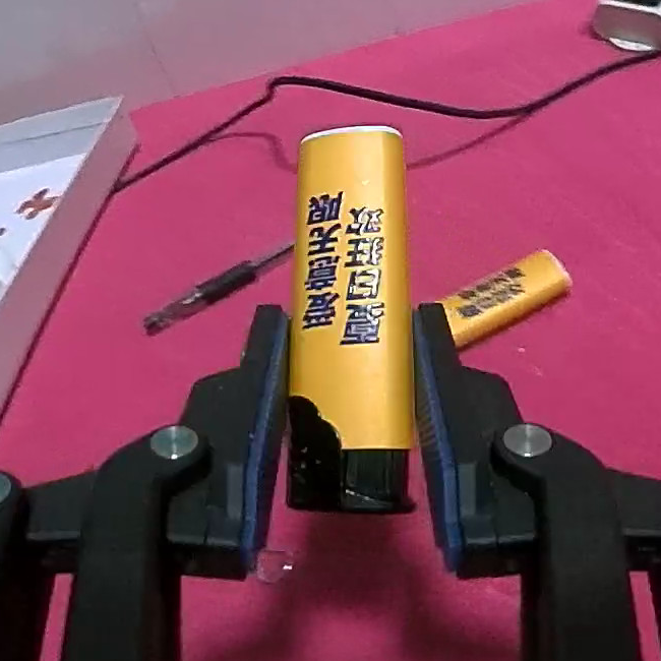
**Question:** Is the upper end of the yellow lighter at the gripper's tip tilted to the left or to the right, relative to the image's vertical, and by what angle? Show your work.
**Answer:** Ends: upper (350, 127); lower (349, 512)
Result: 0 degrees

